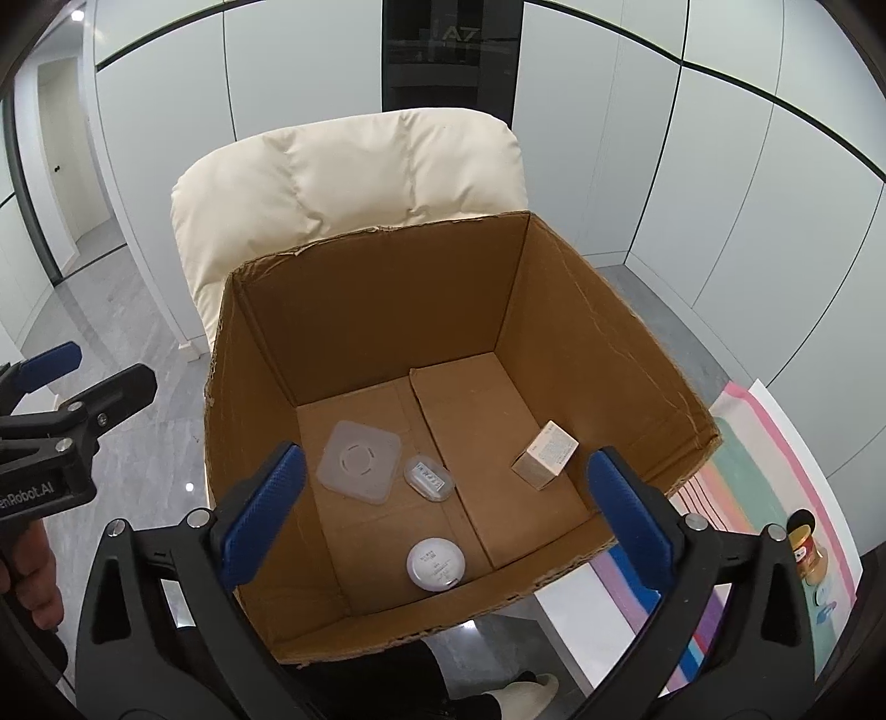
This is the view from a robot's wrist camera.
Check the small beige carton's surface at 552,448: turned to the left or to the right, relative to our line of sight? Right.
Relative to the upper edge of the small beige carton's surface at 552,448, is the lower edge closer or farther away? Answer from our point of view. Closer.
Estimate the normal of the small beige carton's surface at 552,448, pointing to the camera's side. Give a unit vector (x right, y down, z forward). [0.12, -0.61, -0.78]
